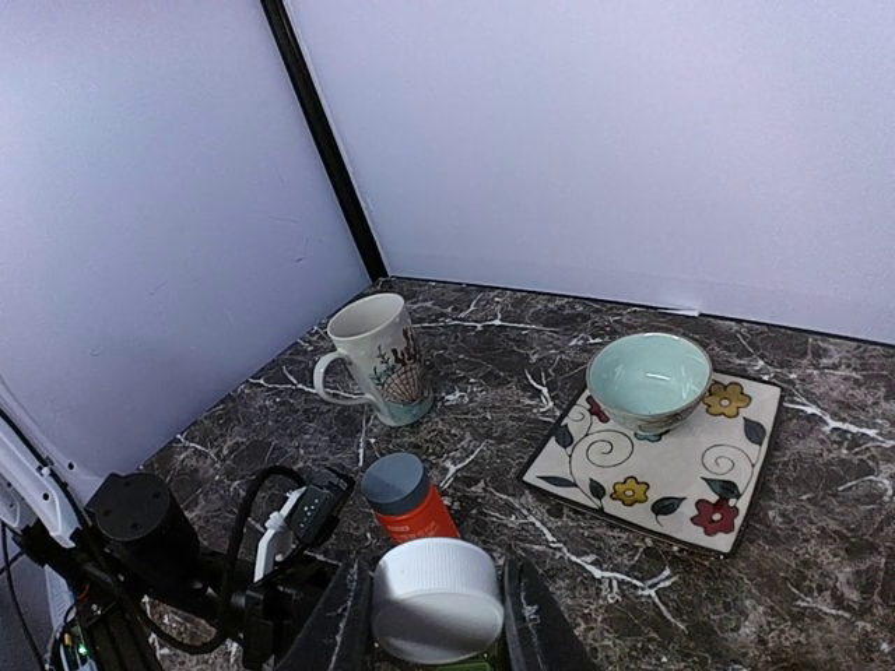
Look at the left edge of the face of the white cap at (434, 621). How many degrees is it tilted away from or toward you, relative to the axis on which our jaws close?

2° toward

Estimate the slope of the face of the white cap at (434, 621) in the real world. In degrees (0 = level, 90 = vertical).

75°

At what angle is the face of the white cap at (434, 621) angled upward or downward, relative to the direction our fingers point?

10° up

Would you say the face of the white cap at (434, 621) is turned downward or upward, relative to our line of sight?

Down

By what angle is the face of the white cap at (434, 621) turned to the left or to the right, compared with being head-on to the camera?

3° right

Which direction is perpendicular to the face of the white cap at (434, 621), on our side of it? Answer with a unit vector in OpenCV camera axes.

(0.06, 0.26, -0.96)

